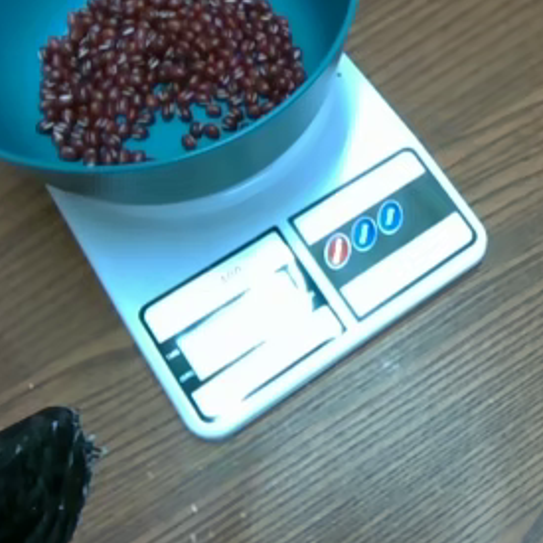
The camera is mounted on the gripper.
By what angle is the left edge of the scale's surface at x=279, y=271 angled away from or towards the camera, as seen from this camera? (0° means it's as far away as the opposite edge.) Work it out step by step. Normal (right, down, forward): x=-0.07, y=-0.26, z=-0.96
Result: 3 degrees away.
